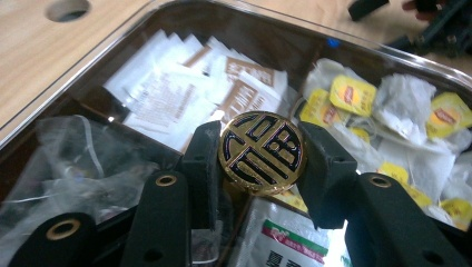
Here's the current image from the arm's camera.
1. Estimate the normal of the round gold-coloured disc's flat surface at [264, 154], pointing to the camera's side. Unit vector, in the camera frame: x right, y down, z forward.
x=-0.01, y=-0.50, z=-0.87
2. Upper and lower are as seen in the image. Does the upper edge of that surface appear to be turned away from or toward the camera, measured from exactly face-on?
Away.
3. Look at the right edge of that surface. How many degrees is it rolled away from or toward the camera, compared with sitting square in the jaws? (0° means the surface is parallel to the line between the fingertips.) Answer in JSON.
{"direction": "toward", "degrees": 1}
